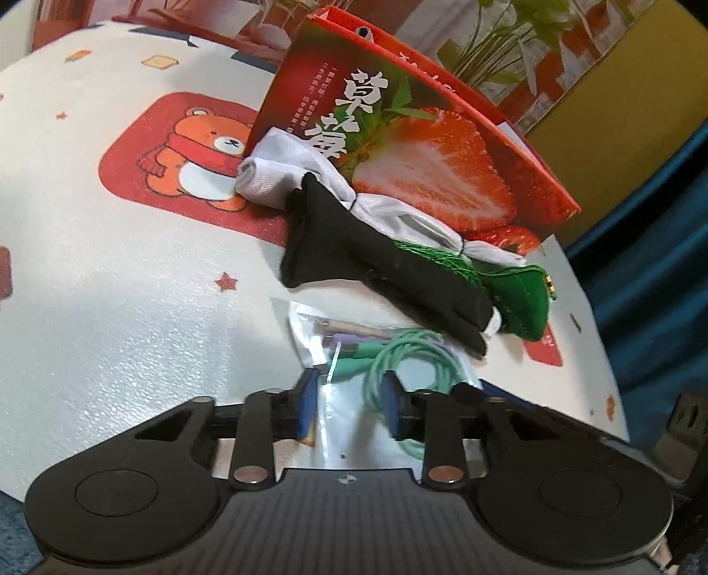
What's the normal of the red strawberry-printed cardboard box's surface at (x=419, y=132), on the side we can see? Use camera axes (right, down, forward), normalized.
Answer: (0.00, 0.77, -0.63)
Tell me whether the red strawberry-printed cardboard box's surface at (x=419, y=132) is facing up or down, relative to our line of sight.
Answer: down
